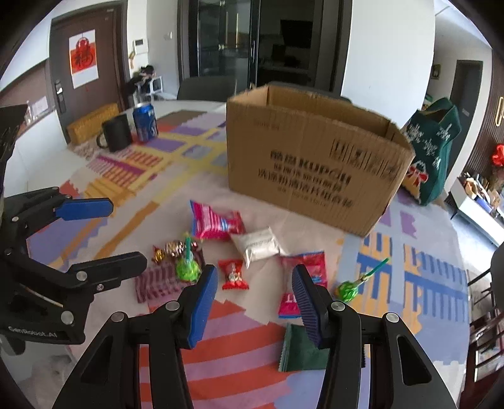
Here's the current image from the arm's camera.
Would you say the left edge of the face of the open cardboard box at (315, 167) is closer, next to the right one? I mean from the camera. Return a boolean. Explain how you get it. Normal (right, down, forward): (-0.45, 0.63, -0.63)
Result: false
